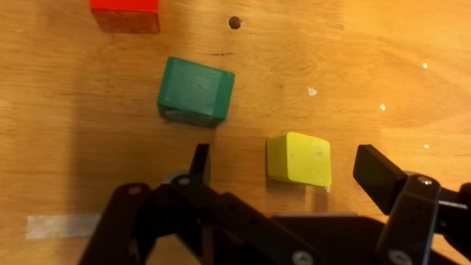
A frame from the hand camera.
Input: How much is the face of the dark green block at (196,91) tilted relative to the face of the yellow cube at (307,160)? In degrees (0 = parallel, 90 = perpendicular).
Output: 4°
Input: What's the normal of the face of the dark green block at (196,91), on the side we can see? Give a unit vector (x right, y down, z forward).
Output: x=0.22, y=-0.04, z=-0.97
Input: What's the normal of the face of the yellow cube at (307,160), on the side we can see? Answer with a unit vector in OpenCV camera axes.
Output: x=0.16, y=-0.06, z=-0.98
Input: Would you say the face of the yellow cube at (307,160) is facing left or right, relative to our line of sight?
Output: Right
